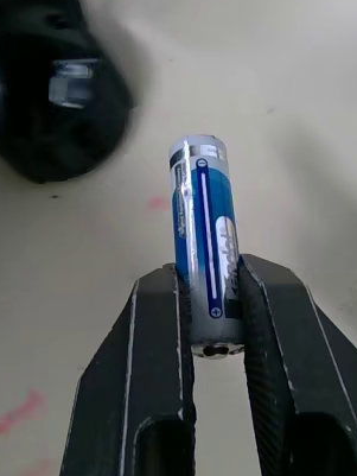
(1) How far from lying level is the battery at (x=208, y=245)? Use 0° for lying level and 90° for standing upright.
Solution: 14°
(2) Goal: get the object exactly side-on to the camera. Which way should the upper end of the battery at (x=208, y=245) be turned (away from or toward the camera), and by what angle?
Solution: turn it toward the camera by 30°
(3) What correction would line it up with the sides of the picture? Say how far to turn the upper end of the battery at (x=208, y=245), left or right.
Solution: turn it right by 6°
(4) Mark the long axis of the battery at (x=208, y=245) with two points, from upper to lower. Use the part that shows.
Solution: (x=197, y=135) and (x=219, y=356)
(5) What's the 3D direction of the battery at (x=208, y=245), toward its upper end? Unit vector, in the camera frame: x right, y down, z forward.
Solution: [-0.06, -0.87, 0.50]
